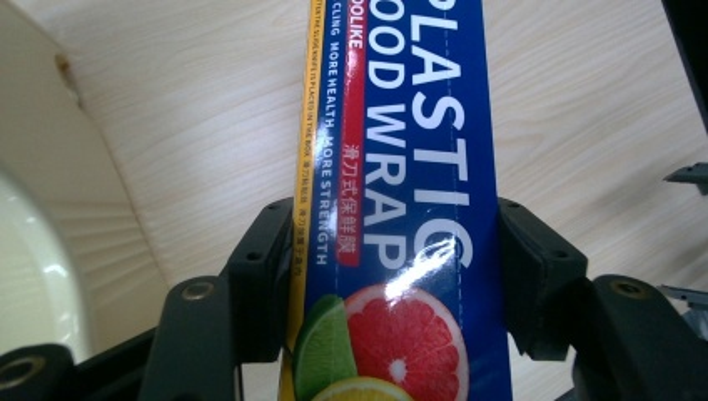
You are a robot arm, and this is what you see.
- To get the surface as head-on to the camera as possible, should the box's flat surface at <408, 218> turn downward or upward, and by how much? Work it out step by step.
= Normal (right, down, forward): (0.12, -0.29, -0.95)
Result: turn it downward by 15 degrees
